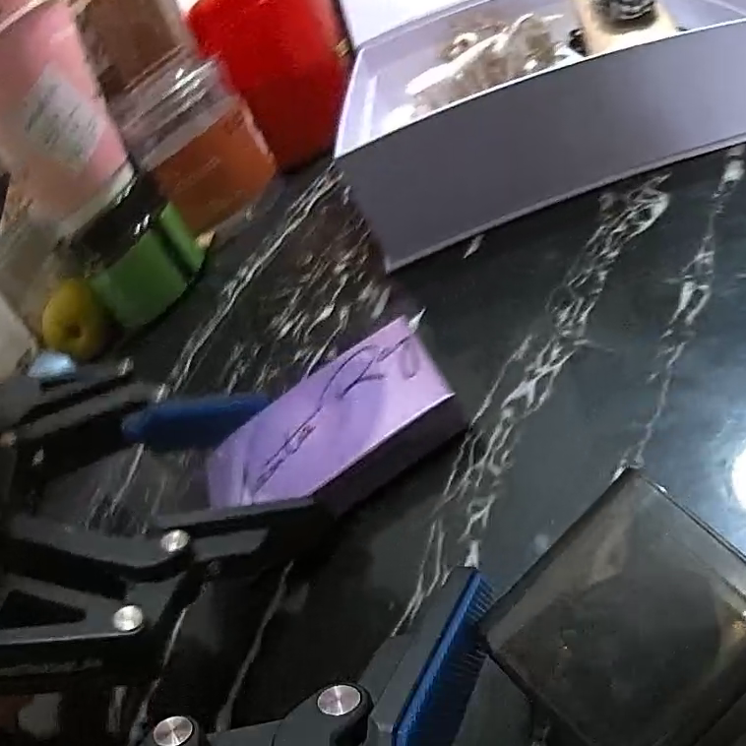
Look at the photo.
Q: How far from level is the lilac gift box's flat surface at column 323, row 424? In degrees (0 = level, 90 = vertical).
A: 1°
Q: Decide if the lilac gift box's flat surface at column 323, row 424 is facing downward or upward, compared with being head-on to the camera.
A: up
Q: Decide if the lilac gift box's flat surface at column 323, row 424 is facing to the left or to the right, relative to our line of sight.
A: left
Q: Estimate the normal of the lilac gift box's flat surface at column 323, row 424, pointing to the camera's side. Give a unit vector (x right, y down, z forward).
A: [-0.47, -0.64, -0.60]
